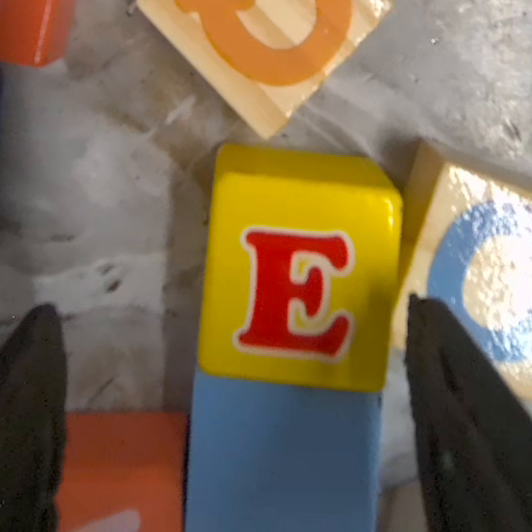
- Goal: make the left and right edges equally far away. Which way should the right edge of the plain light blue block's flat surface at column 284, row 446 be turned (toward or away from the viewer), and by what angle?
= Turn it toward the viewer by 4°.
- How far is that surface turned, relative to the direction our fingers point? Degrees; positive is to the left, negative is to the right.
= 0
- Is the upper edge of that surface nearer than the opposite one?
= Yes.
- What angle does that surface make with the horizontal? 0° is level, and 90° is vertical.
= 3°.
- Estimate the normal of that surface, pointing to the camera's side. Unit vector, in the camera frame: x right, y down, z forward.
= [0.03, 0.45, -0.89]
